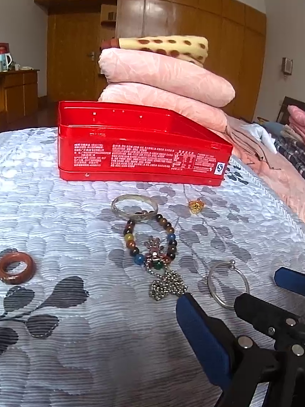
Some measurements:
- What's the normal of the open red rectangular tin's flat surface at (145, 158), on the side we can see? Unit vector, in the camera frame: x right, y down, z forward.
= x=0.34, y=0.55, z=-0.76
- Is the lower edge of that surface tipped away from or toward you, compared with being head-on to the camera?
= away from me
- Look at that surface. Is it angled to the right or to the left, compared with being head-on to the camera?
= to the right
